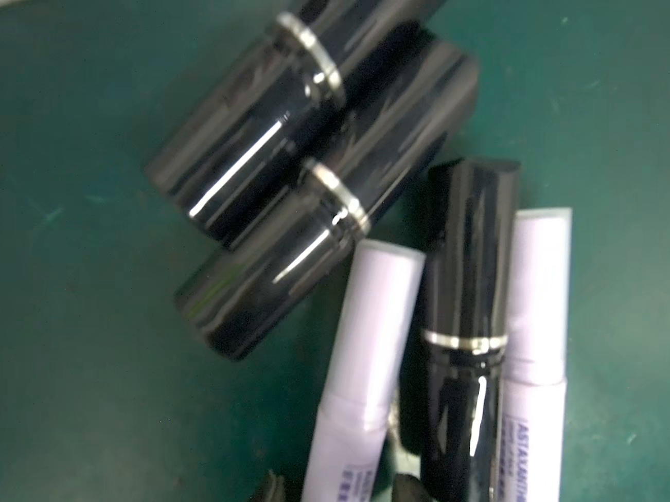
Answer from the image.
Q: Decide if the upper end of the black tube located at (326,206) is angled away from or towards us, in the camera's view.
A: away
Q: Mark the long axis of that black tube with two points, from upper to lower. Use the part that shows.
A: (468,51) and (203,340)
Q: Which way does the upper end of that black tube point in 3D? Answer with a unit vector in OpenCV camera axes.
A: [0.70, -0.71, 0.07]
